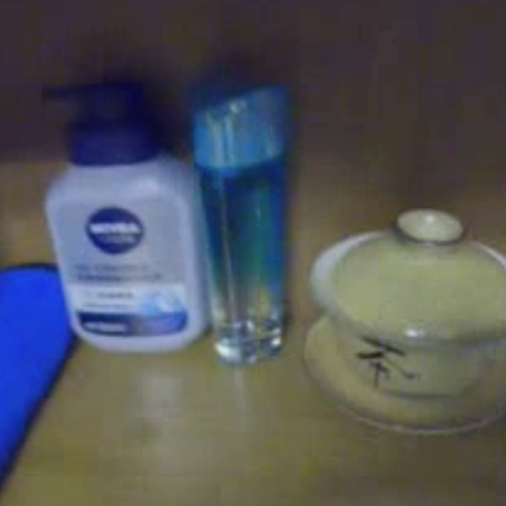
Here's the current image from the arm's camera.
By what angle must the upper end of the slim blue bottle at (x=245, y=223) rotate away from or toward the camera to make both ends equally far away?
Turn it away from the camera by 31 degrees.
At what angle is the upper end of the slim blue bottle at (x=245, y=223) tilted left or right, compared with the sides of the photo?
Left by 3 degrees.
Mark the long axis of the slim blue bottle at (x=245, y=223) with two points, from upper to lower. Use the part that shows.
(x=239, y=85) and (x=252, y=364)
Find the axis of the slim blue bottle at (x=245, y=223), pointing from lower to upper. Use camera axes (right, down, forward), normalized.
(-0.03, -0.85, -0.53)
